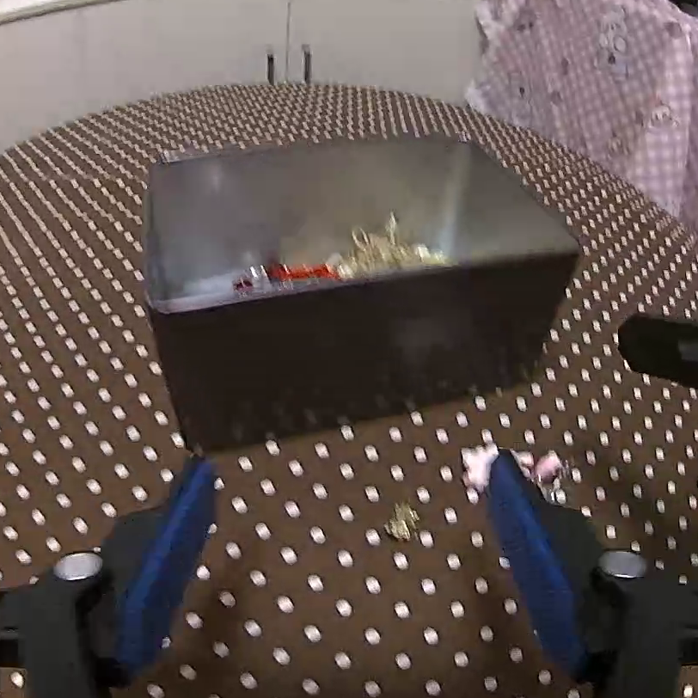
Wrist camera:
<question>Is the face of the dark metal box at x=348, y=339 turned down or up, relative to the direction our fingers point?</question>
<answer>down</answer>
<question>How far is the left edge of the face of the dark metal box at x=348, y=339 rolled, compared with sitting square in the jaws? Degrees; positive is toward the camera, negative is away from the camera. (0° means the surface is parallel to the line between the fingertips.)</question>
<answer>18</answer>
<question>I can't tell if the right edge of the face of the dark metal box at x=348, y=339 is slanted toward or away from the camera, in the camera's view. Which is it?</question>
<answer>away</answer>
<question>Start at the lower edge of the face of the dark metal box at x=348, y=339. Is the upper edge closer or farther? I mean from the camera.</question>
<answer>closer</answer>
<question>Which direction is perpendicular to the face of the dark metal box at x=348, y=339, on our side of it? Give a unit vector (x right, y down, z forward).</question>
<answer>[0.31, 0.69, -0.65]</answer>
